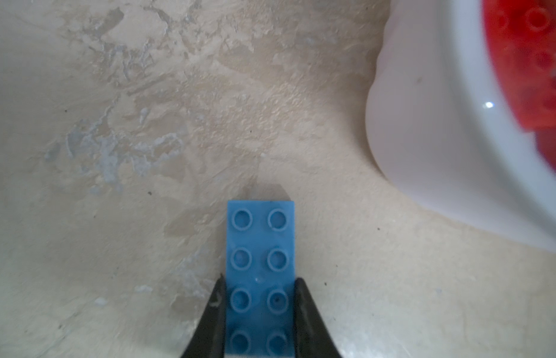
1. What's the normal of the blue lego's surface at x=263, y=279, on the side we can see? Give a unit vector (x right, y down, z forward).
(0.06, -0.13, -0.99)
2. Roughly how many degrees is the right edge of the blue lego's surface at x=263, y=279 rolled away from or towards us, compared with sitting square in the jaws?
Towards us by 3°
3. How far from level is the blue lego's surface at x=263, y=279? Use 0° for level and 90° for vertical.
3°
